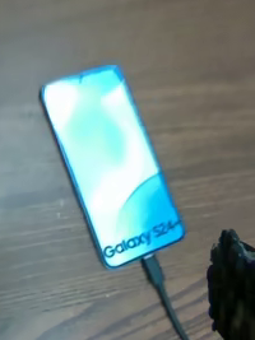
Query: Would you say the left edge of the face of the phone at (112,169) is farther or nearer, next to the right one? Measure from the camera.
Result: Nearer.
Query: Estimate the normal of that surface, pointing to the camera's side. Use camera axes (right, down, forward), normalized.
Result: (0.39, -0.09, -0.91)
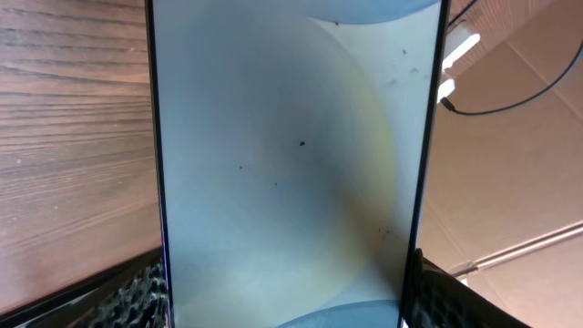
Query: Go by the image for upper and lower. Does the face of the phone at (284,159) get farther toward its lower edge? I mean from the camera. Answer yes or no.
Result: Yes.
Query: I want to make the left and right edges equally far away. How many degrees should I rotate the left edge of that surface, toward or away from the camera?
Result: Turn it 3° toward the camera.
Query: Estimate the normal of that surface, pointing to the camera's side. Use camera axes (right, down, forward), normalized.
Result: (-0.03, 0.25, -0.97)
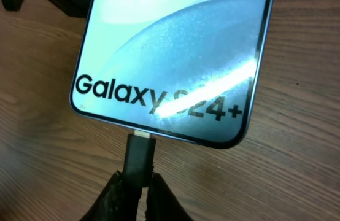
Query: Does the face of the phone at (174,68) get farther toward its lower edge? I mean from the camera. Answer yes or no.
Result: No.
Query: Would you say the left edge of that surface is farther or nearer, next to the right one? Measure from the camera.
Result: Farther.
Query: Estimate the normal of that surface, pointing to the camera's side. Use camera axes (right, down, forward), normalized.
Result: (-0.18, -0.08, -0.98)
